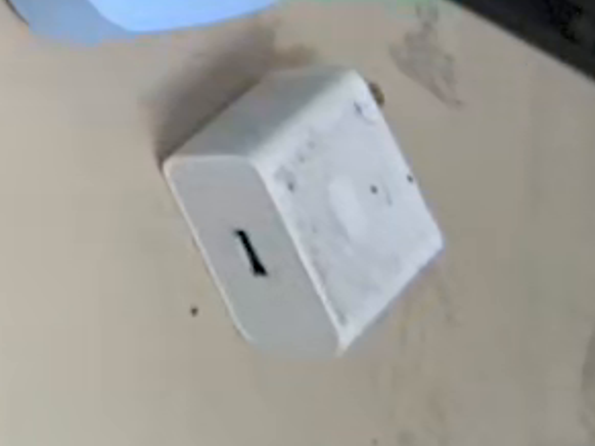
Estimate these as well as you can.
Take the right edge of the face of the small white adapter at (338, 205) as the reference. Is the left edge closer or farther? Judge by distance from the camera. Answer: Closer
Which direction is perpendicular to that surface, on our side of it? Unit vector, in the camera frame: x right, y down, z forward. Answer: [0.79, -0.07, -0.61]
